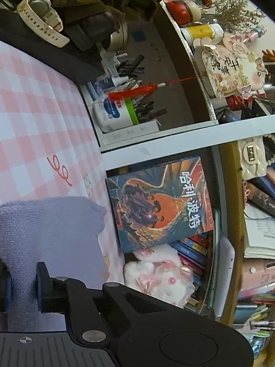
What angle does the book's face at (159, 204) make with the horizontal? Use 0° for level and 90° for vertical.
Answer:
75 degrees
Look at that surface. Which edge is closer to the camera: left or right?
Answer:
the left edge
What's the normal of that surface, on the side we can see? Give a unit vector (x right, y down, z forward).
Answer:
x=0.17, y=-0.09, z=-0.98
